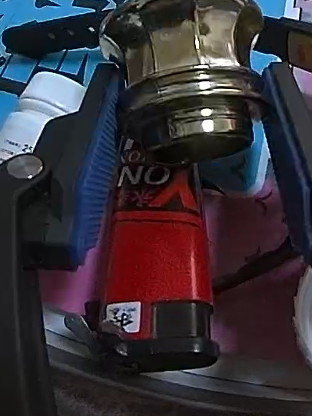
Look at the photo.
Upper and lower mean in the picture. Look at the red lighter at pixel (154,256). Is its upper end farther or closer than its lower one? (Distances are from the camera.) Farther
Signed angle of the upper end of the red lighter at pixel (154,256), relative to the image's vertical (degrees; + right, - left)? 1
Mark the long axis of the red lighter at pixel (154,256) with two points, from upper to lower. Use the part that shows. (158,139) and (152,371)
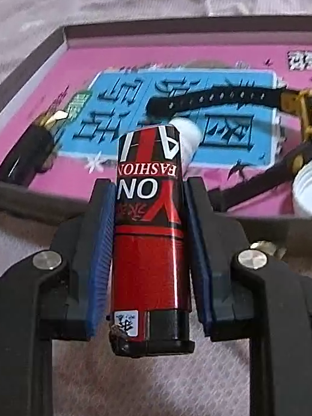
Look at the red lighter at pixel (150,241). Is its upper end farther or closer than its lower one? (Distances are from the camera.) Farther
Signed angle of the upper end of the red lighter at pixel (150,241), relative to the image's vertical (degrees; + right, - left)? 0
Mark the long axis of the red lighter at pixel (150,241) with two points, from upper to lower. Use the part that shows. (149,124) and (150,357)
